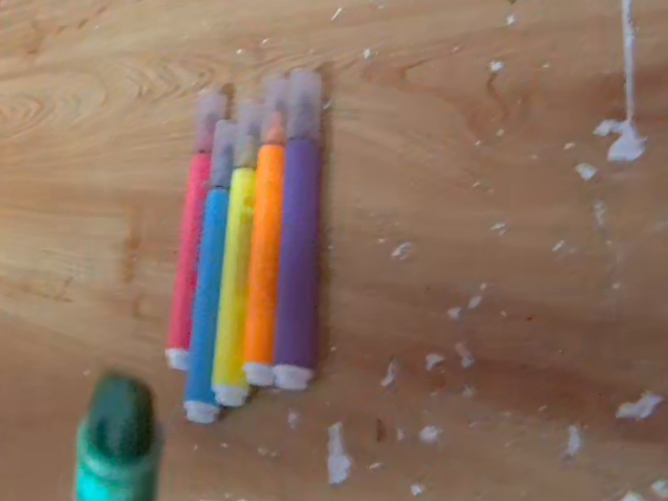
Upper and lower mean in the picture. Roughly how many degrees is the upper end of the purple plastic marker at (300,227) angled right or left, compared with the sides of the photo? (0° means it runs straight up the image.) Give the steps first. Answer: Ends: upper (306,71); lower (294,390)
Result: Right by 2 degrees
